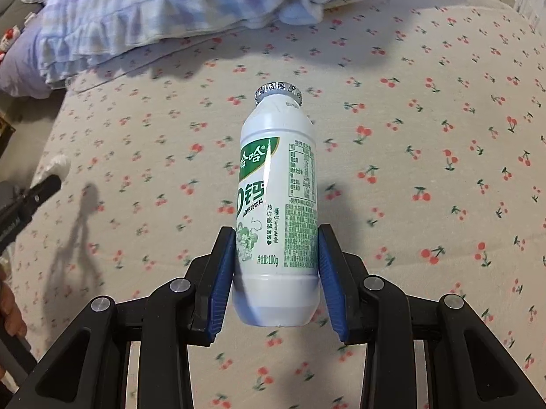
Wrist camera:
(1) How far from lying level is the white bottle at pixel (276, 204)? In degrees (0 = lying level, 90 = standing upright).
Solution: 4 degrees
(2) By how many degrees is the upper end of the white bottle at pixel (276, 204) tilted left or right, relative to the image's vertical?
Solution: 0 degrees
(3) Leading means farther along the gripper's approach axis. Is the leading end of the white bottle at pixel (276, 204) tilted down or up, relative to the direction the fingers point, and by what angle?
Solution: 52 degrees up
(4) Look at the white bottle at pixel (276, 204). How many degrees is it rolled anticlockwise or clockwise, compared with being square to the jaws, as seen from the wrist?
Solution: 0 degrees
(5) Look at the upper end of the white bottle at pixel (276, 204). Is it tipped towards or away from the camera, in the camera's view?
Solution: away from the camera
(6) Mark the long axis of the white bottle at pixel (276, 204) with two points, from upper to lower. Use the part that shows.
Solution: (276, 81) and (275, 326)
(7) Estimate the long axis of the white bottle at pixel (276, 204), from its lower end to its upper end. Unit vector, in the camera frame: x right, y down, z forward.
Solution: [0.01, -0.97, 0.25]
